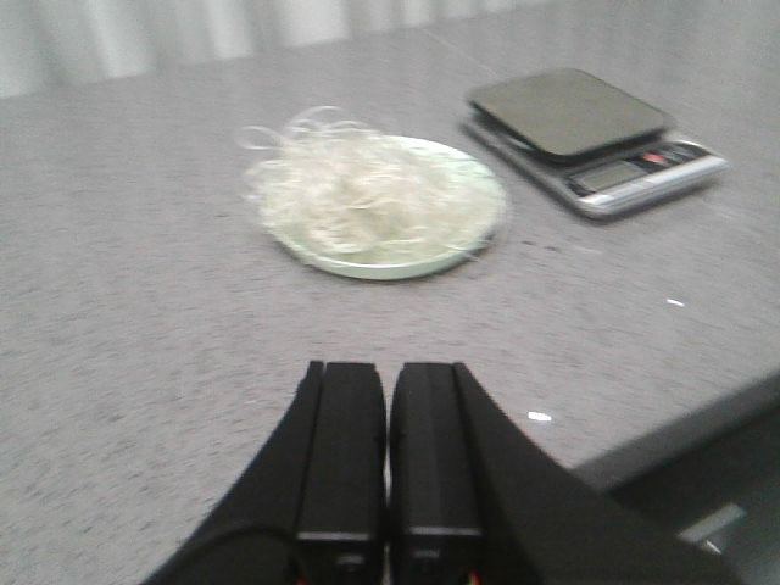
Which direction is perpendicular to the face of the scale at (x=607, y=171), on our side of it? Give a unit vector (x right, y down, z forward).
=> x=0.03, y=-0.68, z=-0.74
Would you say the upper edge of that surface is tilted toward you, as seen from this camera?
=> no
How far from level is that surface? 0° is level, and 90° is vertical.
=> 6 deg
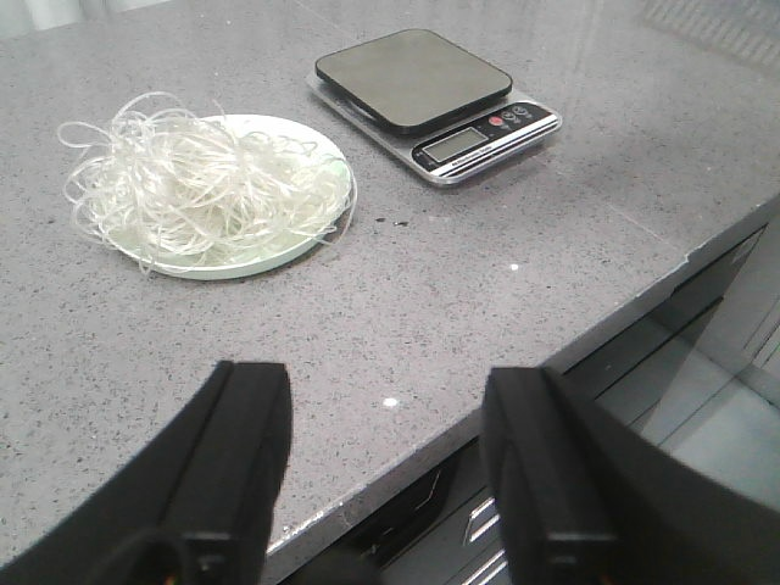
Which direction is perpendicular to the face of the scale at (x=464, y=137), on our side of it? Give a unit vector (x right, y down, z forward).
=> x=0.09, y=-0.61, z=-0.79
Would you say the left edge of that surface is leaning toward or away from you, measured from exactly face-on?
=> toward
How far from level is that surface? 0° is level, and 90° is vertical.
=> 6 deg
